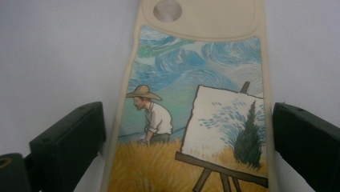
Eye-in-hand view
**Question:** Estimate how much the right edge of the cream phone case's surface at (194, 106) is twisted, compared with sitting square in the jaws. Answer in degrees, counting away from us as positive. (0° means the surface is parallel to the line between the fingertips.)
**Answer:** 0

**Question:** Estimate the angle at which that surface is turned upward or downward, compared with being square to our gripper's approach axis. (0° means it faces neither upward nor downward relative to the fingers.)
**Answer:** upward by 38 deg

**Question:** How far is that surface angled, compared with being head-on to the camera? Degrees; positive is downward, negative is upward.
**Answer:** -16

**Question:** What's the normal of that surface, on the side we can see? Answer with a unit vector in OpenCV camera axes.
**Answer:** (0.02, -0.33, -0.94)

